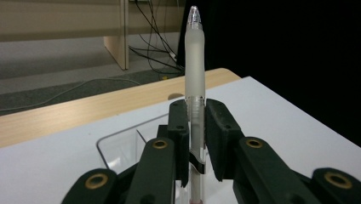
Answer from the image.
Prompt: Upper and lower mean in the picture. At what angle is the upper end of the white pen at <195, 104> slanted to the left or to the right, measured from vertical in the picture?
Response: to the left by 1 degree

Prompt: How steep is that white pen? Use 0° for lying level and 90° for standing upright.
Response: 46 degrees

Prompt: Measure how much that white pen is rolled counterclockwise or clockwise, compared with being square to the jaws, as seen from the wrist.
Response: counterclockwise by 1 degree

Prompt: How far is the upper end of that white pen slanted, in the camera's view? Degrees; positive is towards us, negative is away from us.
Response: -5

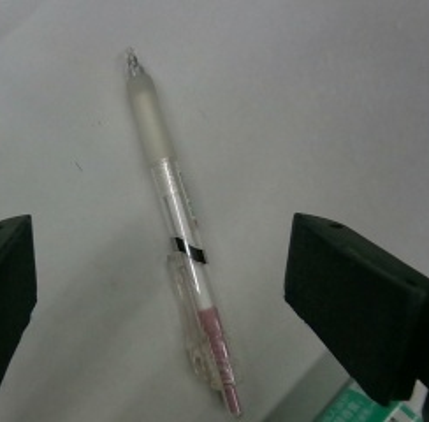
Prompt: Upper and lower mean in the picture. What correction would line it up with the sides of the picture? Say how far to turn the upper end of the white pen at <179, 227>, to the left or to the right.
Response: turn it to the right by 14 degrees

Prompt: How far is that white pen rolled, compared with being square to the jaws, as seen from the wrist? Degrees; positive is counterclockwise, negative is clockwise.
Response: 15

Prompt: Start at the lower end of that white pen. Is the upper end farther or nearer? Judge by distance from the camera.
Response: farther

